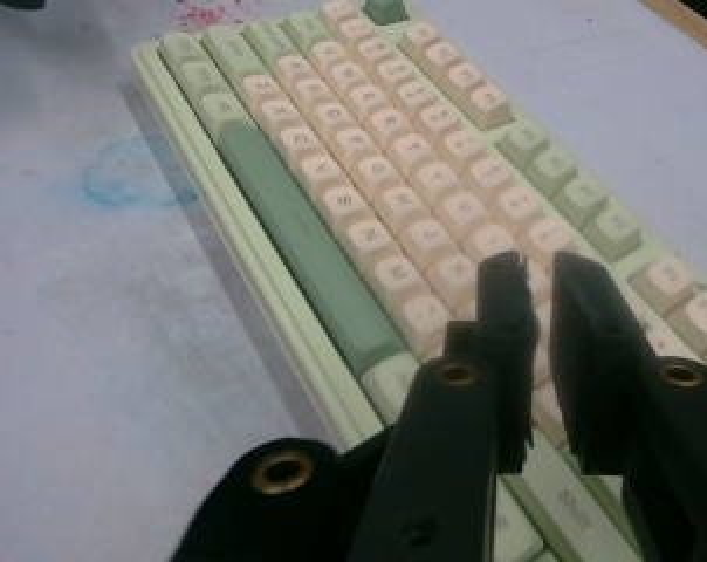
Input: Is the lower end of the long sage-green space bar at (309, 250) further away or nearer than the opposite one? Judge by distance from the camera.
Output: nearer
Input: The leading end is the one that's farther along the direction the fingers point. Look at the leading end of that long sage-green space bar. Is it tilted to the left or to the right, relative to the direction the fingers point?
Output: left
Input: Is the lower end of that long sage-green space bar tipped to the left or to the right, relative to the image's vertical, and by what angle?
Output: 33° right
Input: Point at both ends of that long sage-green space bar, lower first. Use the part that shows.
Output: (382, 362) and (228, 124)
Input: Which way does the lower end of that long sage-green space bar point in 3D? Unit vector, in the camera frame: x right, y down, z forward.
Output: x=0.46, y=0.71, z=-0.53
